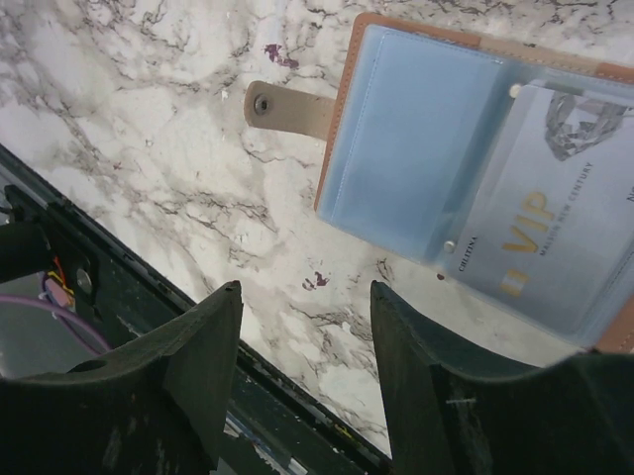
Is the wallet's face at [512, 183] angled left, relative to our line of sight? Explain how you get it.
Normal (right, down, forward): [-0.63, 0.24, -0.74]
Result: yes

